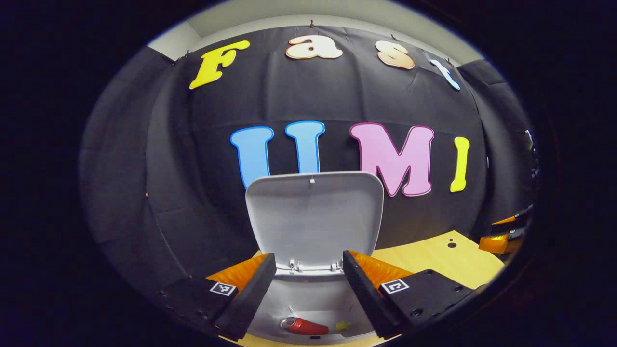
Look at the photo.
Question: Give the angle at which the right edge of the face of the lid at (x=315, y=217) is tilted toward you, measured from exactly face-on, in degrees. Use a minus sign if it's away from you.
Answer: -2

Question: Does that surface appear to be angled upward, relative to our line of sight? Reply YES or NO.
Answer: NO

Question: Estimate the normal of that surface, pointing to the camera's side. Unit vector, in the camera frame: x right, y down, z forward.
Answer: [0.00, 0.22, -0.98]

